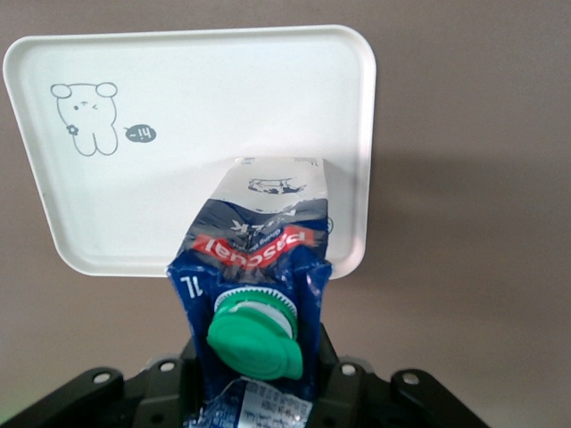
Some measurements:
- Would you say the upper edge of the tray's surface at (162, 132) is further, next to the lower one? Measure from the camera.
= nope
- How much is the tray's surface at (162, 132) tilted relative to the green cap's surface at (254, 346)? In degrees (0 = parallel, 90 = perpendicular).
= 8 degrees
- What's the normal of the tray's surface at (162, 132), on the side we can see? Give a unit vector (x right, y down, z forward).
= [-0.07, 0.37, -0.93]
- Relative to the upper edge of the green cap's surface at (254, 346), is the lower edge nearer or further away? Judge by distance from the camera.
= further away
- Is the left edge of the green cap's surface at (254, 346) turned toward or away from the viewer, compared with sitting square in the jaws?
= away
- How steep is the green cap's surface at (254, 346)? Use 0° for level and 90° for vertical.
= 8 degrees
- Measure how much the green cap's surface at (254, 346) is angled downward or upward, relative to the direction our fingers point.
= down by 16 degrees
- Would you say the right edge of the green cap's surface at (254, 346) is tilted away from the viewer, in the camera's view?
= nope
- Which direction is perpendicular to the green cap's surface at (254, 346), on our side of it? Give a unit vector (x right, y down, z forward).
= [-0.21, 0.38, -0.90]
